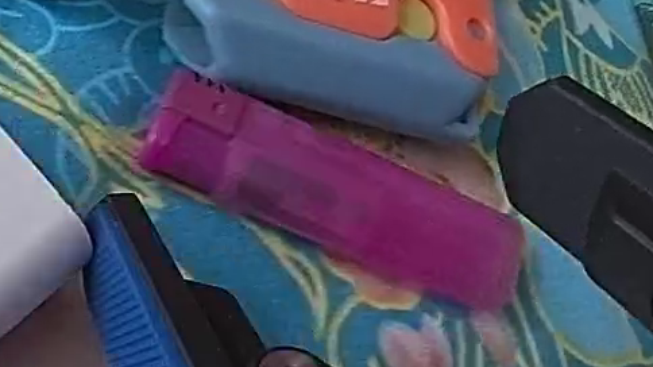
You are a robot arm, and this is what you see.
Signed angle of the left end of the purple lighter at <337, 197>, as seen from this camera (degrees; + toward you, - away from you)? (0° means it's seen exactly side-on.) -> 19
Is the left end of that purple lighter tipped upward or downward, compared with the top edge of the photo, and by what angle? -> upward by 25 degrees
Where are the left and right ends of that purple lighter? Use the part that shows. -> <152, 111> and <519, 282>
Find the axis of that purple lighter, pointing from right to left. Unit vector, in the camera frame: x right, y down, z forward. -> [-0.87, -0.41, -0.29]
